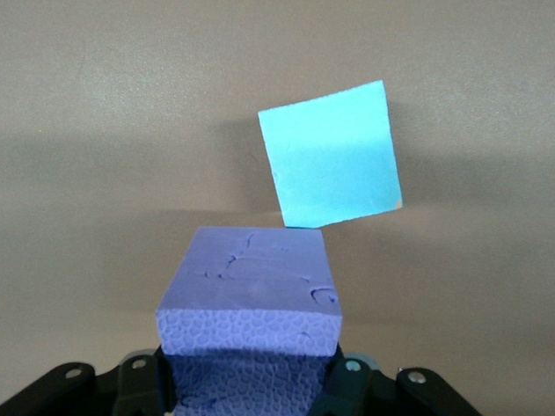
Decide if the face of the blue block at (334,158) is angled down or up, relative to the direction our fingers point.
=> Down.
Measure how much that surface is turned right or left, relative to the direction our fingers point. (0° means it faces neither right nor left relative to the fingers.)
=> Left by 2°.
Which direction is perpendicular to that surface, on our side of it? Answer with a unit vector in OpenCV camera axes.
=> x=-0.03, y=0.22, z=-0.97
